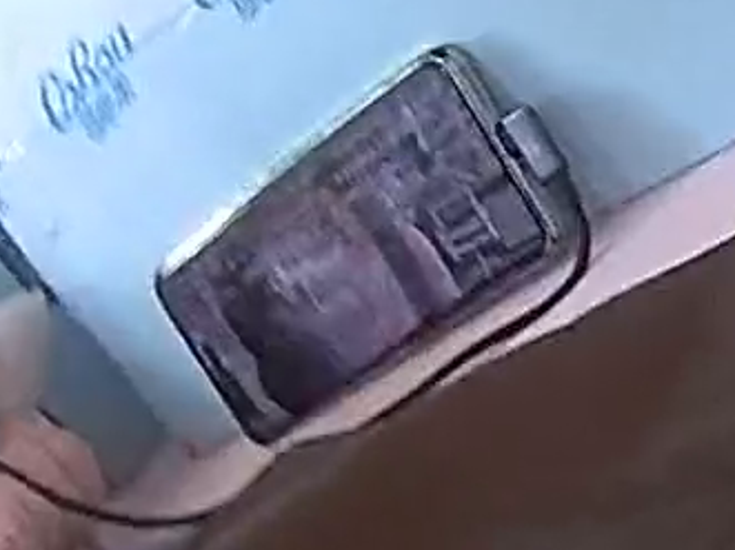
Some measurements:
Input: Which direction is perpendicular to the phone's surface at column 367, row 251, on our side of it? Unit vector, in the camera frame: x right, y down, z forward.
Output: (-0.48, 0.35, -0.80)
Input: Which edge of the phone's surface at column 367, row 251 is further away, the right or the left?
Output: left
